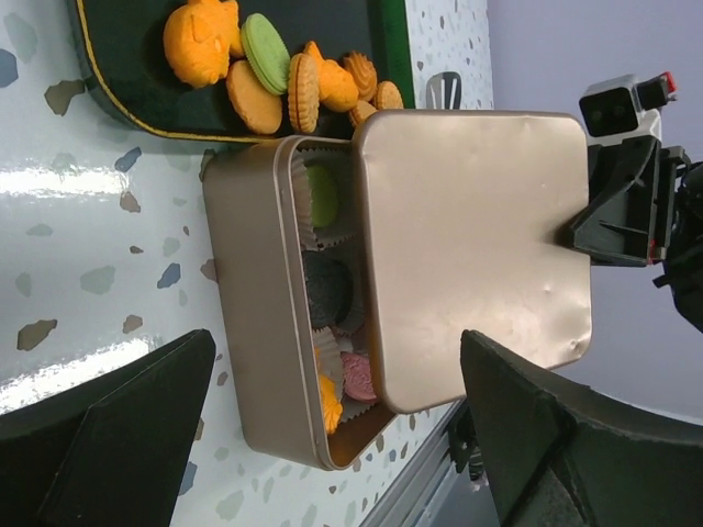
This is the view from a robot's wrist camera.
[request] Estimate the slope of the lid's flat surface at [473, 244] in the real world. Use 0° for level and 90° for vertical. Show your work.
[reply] Normal (right, down, forward): (0.38, 0.07, -0.92)
Up: (0.84, -0.03, -0.54)
Result: 35°
